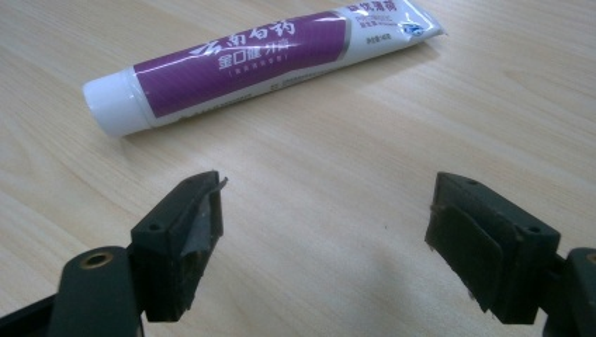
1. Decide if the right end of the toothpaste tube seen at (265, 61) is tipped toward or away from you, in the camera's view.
away from me
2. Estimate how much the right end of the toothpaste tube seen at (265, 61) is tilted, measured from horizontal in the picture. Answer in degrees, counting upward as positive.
16
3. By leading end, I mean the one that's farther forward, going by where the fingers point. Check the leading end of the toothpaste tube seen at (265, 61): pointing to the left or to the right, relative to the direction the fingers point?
to the right
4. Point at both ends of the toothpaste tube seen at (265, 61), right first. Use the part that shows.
(440, 11) and (91, 112)
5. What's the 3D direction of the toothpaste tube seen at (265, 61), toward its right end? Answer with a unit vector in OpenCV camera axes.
(0.89, -0.36, 0.27)
